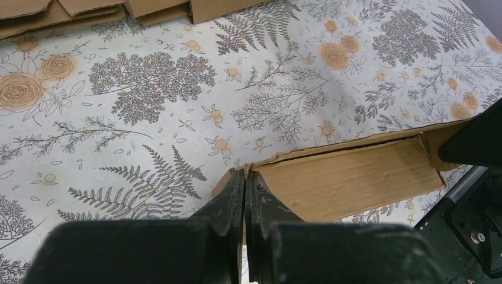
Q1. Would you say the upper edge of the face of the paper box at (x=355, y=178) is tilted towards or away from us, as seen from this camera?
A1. away from us

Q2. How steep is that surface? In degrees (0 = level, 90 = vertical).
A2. 1°

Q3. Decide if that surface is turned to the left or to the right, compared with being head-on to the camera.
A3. to the right

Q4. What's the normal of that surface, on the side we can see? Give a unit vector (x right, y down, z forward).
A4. [0.25, -0.33, -0.91]

